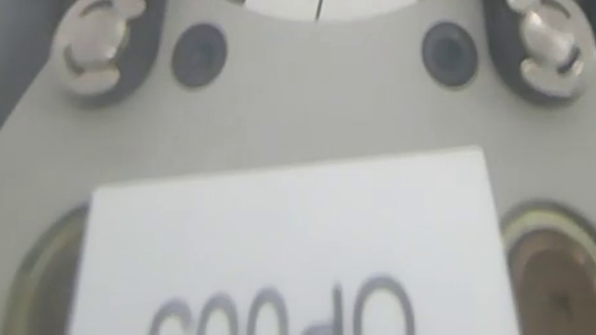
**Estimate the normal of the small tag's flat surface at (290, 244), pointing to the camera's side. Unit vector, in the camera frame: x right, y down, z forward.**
[-0.08, -0.28, -0.96]

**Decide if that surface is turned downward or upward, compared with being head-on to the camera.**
upward

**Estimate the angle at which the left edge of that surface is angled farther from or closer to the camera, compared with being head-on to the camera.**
5° farther from the camera

